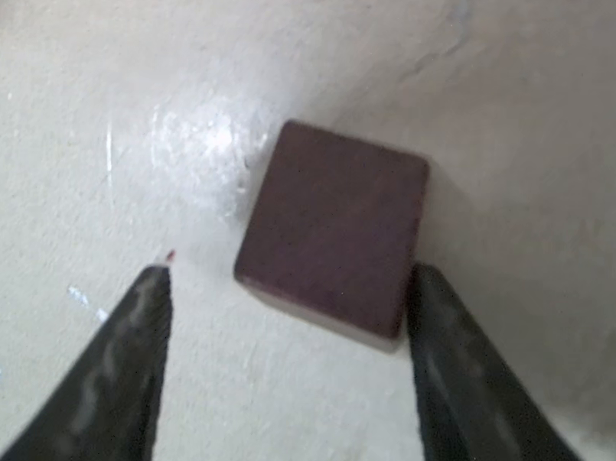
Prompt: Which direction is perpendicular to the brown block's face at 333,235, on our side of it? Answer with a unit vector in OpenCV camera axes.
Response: [-0.15, -0.06, -0.99]

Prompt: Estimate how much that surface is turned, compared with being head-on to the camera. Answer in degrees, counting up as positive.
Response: 3

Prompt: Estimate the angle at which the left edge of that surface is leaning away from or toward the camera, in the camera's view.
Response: Away by 6°.

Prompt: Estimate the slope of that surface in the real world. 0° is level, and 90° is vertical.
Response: 35°.

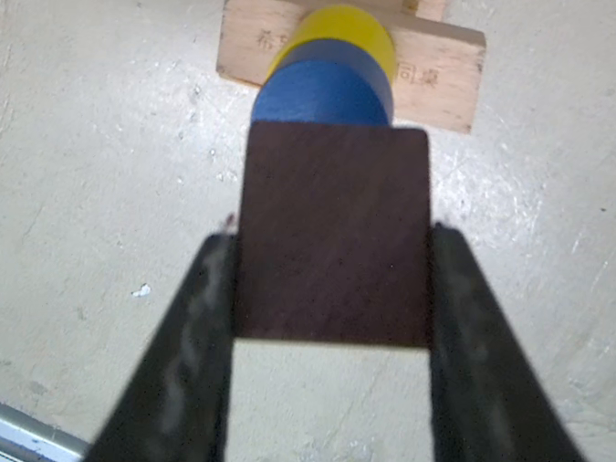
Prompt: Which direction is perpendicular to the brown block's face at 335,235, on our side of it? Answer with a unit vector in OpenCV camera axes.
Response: [-0.06, -0.08, -1.00]

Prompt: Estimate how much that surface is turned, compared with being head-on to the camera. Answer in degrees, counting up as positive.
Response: 4

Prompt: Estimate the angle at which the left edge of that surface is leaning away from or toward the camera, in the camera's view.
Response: Away by 1°.

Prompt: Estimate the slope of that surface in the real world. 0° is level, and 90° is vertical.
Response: 37°.

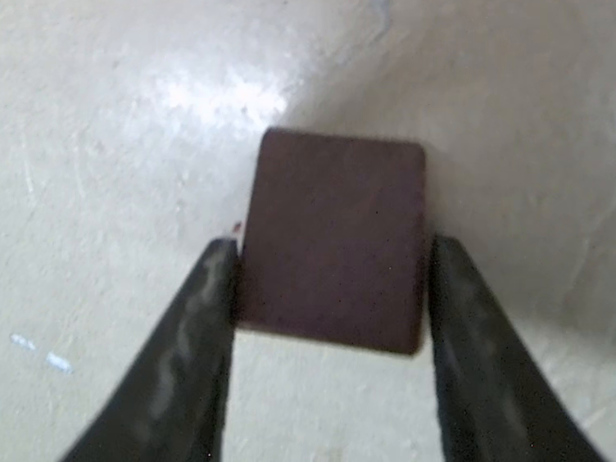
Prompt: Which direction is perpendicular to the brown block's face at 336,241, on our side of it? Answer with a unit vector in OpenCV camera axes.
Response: [-0.15, 0.07, -0.99]

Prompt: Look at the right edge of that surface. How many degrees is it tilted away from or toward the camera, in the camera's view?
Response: Toward by 6°.

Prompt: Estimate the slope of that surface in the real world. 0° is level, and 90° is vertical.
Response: 35°.

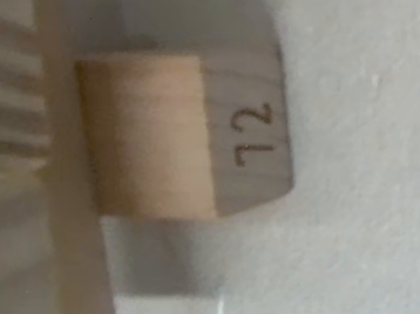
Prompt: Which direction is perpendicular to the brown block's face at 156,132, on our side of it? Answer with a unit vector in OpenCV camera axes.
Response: [-0.75, 0.20, -0.63]

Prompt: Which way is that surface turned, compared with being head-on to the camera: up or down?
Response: Down.

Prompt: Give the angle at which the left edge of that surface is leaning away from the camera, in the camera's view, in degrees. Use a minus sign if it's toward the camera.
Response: 52

